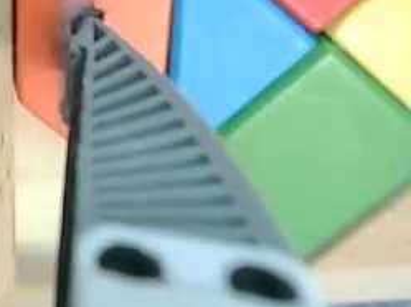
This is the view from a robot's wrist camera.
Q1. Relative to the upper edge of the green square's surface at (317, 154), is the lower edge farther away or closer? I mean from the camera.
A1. farther away

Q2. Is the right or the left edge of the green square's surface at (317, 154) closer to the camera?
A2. left

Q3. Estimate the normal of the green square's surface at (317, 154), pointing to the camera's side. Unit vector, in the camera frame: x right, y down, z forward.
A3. [0.34, 0.62, -0.71]

